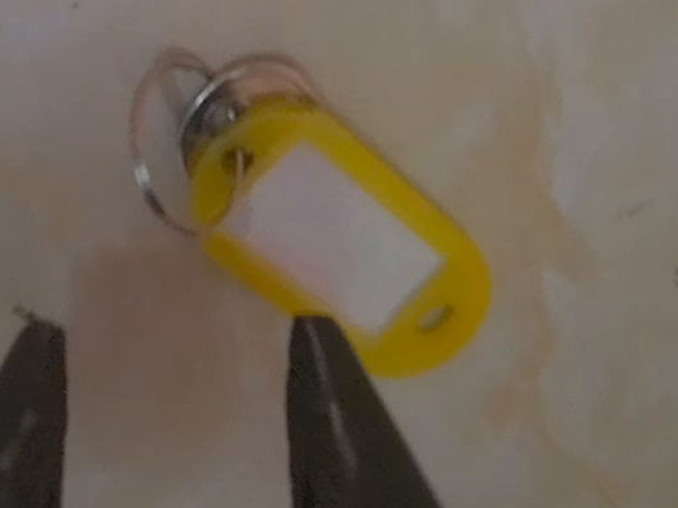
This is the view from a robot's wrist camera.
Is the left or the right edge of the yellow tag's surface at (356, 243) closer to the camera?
The left edge
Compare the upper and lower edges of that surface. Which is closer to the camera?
The upper edge
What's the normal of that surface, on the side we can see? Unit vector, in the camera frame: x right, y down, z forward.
[0.41, 0.57, -0.71]
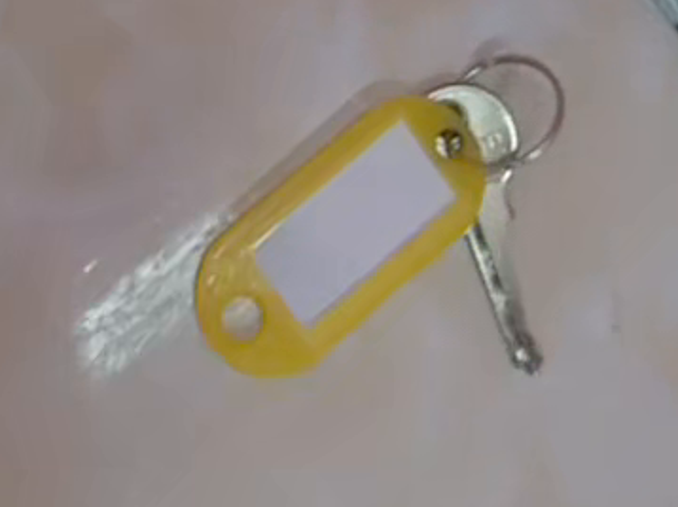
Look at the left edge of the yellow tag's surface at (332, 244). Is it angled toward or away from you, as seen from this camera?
Toward me
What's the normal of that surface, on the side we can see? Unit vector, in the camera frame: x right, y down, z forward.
[0.24, -0.02, -0.97]
